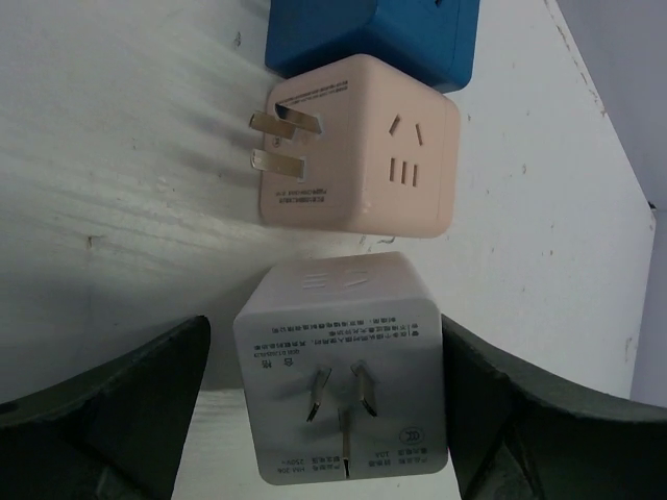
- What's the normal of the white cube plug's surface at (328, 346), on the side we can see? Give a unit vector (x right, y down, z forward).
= x=0.02, y=0.16, z=-0.99
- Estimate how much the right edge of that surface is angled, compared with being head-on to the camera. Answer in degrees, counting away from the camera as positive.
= 0
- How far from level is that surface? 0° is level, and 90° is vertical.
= 42°
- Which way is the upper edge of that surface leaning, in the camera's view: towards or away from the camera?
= towards the camera
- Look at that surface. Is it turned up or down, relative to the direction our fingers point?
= up
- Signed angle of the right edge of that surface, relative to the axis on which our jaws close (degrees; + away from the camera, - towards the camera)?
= 1
